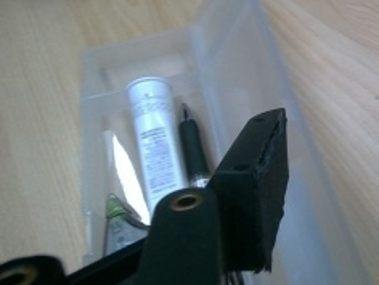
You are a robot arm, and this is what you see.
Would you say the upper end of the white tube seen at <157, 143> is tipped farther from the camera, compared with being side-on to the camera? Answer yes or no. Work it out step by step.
Ends: upper <146, 77>; lower <169, 209>
Axis, lower to upper (right, down, forward): [-0.19, -0.85, 0.50]
Result: Yes.

